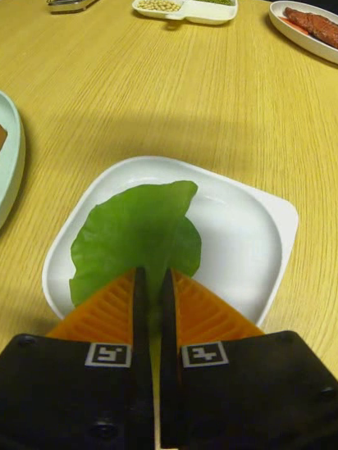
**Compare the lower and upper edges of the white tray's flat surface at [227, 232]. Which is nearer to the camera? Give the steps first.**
Normal (right, down, forward): [0.03, -0.20, -0.98]
Result: the lower edge

